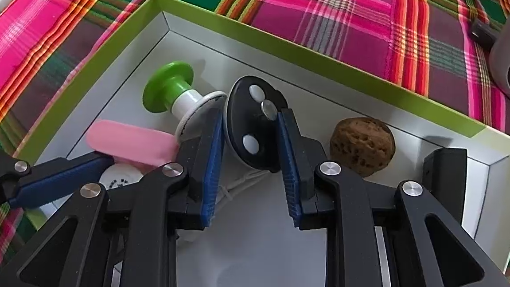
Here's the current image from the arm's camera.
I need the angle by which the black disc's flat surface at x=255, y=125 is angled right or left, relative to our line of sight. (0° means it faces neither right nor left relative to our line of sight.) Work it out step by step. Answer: Normal (right, down, forward): [0.53, -0.17, -0.83]
Result: 33° right.
